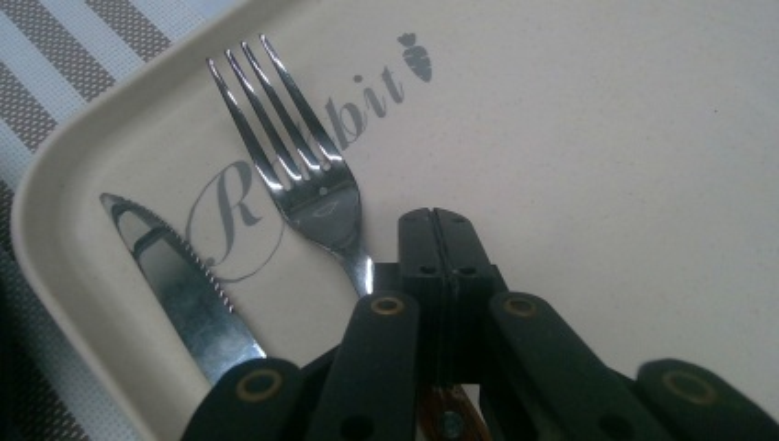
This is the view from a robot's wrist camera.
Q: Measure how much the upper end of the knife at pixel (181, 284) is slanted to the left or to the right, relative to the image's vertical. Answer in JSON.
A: {"direction": "left", "degrees": 35}
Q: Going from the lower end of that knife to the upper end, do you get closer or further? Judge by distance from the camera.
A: further
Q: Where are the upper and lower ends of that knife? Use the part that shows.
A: (115, 188) and (244, 374)
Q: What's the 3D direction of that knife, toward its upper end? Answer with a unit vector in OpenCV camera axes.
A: [-0.64, -0.74, 0.21]
